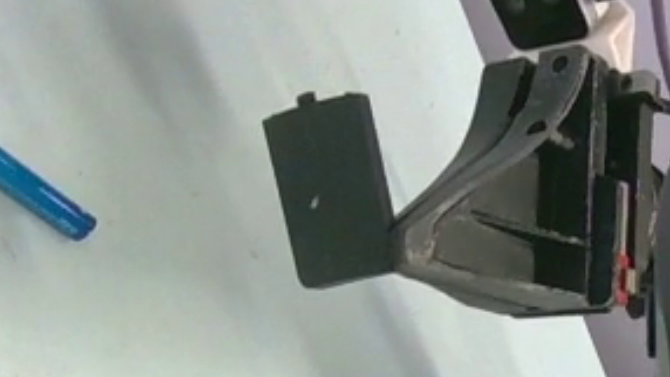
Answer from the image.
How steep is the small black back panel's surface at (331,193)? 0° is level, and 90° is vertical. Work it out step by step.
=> Normal (right, down, forward): x=-0.51, y=0.00, z=-0.86
Up: x=0.79, y=-0.37, z=-0.49
Result: 89°
